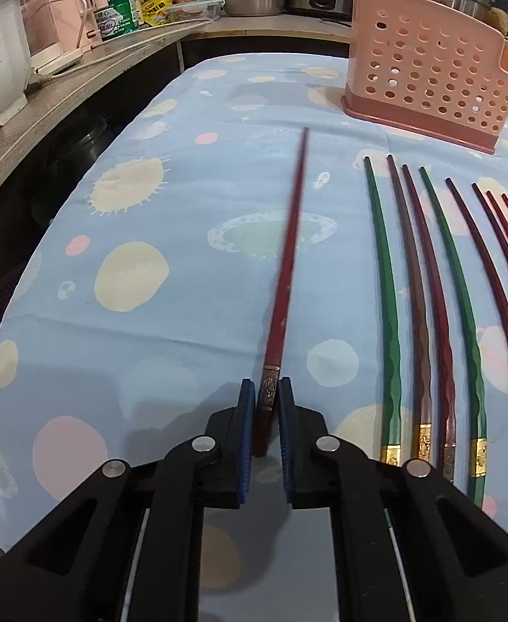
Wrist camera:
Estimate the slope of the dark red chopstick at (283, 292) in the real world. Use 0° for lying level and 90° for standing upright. 0 degrees
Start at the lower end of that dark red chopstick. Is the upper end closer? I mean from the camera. no
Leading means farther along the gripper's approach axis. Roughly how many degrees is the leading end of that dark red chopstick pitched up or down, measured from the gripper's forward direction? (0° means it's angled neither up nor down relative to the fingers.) up by 49 degrees
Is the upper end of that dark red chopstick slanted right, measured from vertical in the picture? yes
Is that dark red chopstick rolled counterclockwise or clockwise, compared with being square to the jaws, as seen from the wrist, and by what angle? clockwise by 12 degrees
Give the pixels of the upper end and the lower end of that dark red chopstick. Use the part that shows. (305, 127) and (257, 456)
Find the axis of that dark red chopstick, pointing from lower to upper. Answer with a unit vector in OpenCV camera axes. (0.17, -0.89, 0.42)
